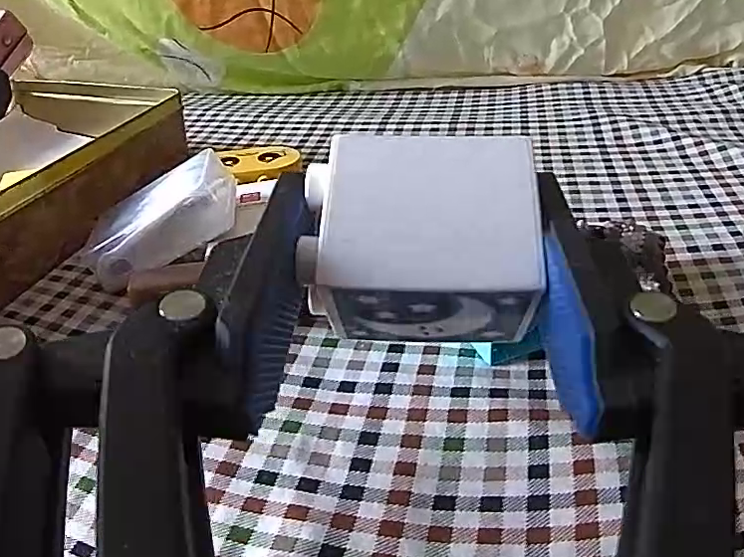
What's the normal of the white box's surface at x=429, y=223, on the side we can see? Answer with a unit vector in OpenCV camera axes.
(-0.08, -0.34, -0.94)
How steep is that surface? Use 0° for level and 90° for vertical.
36°
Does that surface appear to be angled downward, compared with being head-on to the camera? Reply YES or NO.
NO
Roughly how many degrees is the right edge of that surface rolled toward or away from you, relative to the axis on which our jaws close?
2° toward
